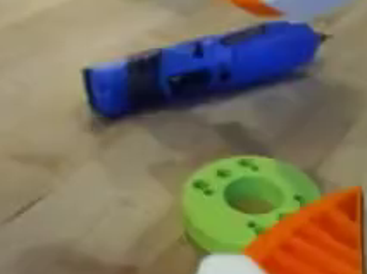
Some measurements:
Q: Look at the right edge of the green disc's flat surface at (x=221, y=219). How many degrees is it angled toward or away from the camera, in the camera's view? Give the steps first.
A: Normal (right, down, forward): [-0.02, -0.82, -0.57]
Result: 0 degrees
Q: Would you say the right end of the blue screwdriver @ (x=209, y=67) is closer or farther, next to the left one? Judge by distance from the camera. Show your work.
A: Ends: right (x=323, y=39); left (x=86, y=96)
Axis, left to right (right, down, forward): [0.90, -0.29, 0.31]
Result: Farther
